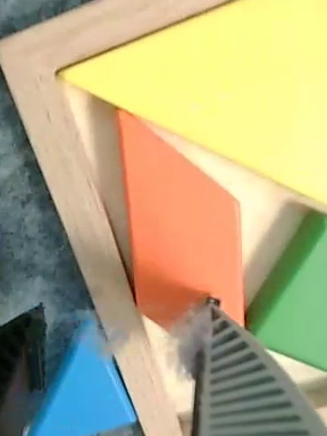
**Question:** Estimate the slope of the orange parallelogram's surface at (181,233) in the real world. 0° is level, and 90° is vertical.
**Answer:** 1°

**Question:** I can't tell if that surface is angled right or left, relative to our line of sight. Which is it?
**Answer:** right

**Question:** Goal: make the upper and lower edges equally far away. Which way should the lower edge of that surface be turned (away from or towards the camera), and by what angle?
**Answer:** turn it towards the camera by 19°

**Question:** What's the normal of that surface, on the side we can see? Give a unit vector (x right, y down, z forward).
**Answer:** (0.13, 0.29, -0.95)

